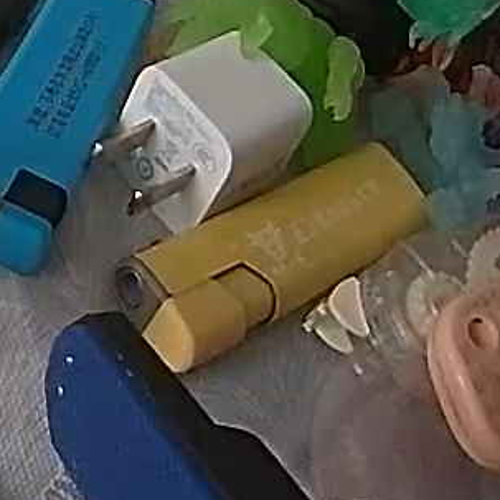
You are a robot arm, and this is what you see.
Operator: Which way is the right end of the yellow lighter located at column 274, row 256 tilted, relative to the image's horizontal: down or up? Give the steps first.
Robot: Ends: right column 413, row 174; left column 128, row 330
Result: Up
